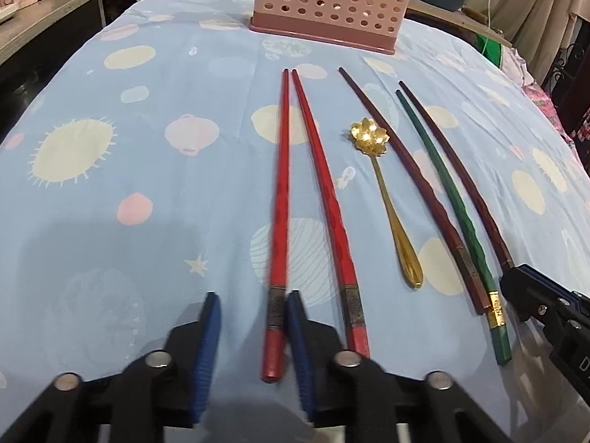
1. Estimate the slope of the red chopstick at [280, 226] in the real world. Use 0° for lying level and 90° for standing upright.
0 degrees.
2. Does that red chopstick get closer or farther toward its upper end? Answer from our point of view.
Farther.
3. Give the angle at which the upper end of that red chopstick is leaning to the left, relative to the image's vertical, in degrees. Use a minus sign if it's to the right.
-3
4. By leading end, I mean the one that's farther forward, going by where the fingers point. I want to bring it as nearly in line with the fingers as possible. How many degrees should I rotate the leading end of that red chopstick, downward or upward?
Turn it 38 degrees down.
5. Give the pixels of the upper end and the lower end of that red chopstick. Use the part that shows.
[285, 69] and [270, 382]
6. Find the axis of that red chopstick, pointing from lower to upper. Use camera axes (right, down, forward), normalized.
(0.01, -0.80, 0.59)
